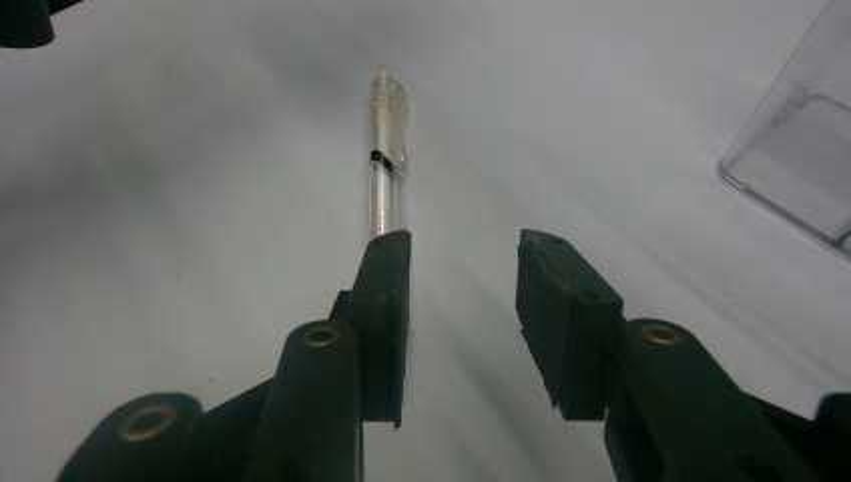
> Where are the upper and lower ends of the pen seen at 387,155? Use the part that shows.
392,69 and 382,236
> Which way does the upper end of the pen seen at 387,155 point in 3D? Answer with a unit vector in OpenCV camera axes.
x=0.01, y=-0.89, z=0.45
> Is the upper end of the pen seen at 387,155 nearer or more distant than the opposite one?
more distant
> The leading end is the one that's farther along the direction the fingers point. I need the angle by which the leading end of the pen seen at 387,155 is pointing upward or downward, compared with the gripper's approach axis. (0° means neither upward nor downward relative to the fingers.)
upward by 45 degrees
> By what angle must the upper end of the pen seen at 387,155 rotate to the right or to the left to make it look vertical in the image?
turn it to the left by 4 degrees
